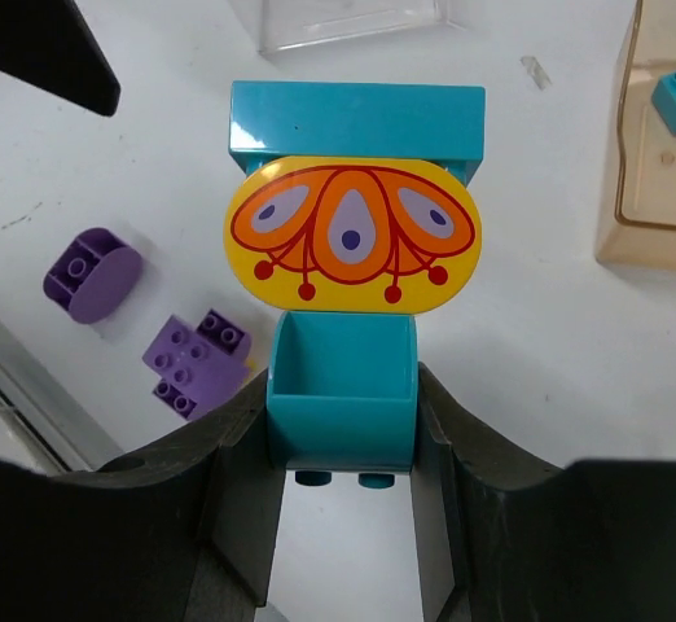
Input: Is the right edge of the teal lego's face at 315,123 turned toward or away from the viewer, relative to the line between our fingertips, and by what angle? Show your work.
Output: Normal (right, down, forward): [-0.11, 0.00, -0.99]
Line between the fingertips: [1.00, 0.00, -0.07]
Result: toward by 2°
